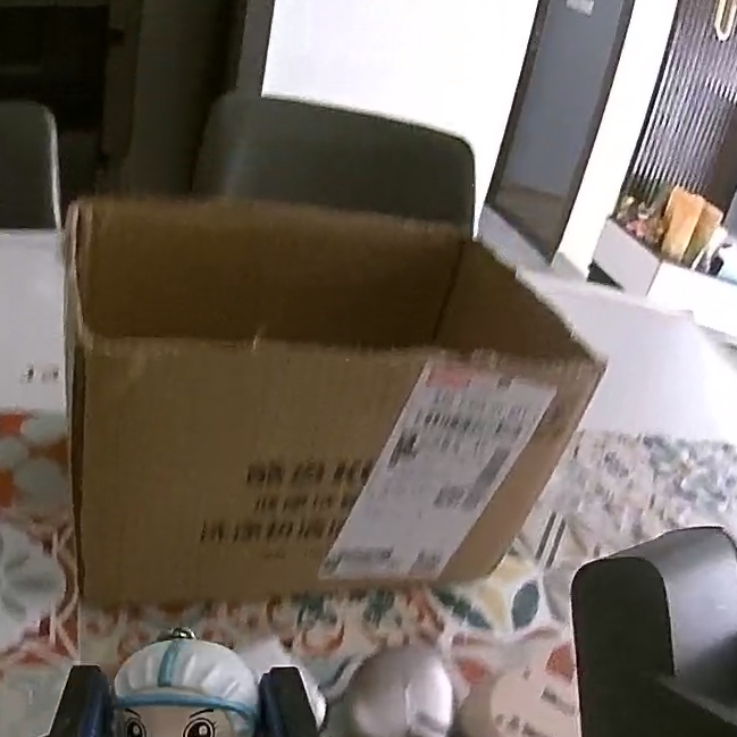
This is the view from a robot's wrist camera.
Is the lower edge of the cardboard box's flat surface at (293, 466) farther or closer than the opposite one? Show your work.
Normal (right, down, forward): [0.34, 0.57, -0.75]
Result: Farther.
